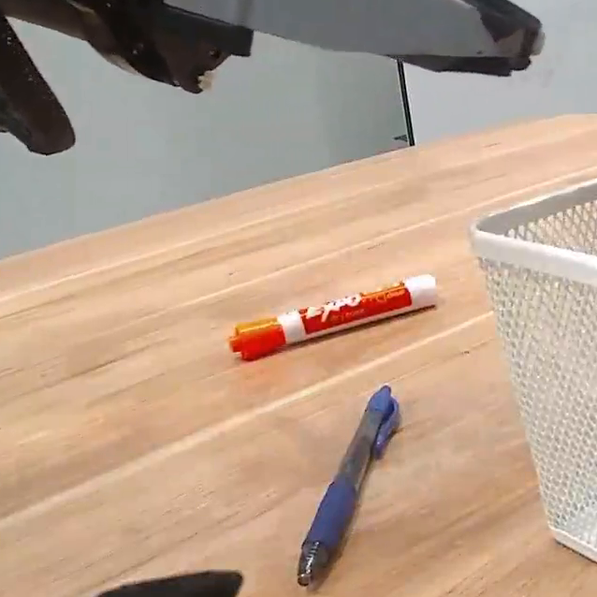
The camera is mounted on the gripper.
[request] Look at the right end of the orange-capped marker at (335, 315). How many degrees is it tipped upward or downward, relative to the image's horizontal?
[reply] Upward by 16°
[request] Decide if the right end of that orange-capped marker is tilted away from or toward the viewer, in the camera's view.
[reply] Away from the viewer
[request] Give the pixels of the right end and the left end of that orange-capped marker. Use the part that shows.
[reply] (437, 286) and (229, 346)
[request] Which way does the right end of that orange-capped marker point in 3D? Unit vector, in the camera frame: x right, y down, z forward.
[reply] x=0.94, y=-0.27, z=0.19
